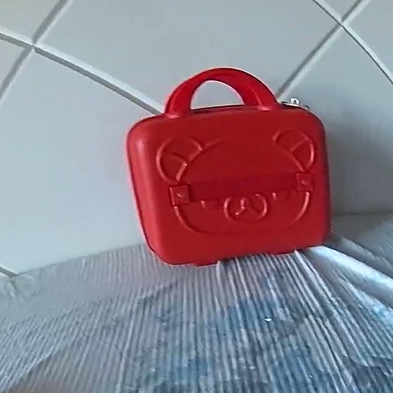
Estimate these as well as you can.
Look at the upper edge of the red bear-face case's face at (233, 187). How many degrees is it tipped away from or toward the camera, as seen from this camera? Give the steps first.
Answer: Normal (right, down, forward): (0.14, 0.18, -0.97)
Result: Toward by 9 deg
